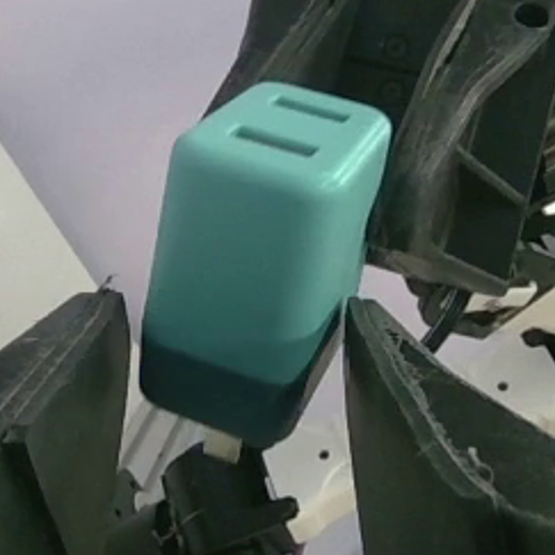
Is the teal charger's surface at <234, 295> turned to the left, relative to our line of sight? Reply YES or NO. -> YES
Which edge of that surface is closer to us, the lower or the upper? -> upper
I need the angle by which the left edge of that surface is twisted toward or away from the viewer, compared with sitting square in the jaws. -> away by 15 degrees
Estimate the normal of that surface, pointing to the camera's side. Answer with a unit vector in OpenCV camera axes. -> [-0.25, 0.44, -0.86]
